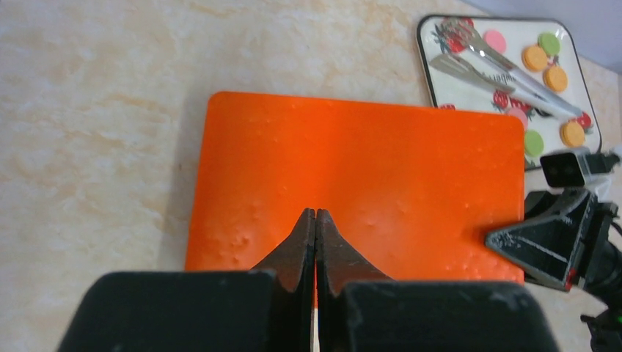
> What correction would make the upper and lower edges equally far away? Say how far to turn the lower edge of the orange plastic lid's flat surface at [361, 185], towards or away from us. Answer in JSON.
{"turn": "away", "degrees": 8}
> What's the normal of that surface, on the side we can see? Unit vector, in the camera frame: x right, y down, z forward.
x=0.05, y=-0.16, z=-0.99
